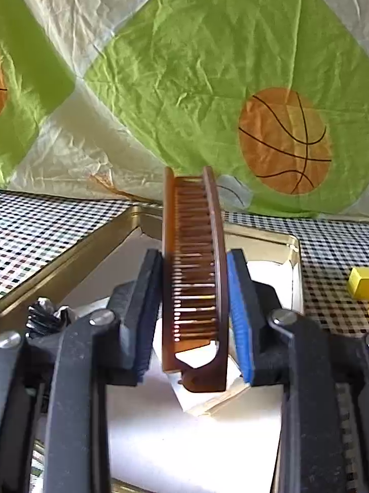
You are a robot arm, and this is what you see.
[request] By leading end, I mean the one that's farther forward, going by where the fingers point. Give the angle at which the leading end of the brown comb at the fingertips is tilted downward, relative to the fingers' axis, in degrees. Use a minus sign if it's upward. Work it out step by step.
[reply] Ends: upper (193, 167); lower (195, 392)
Axis, lower to upper (right, down, forward): x=0.01, y=-0.92, z=0.38
Fingers: x=0.02, y=-0.46, z=0.89
Result: -40
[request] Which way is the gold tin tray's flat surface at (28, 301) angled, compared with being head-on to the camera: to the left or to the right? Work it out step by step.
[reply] Normal (right, down, forward): x=0.95, y=0.18, z=-0.24
Result: right
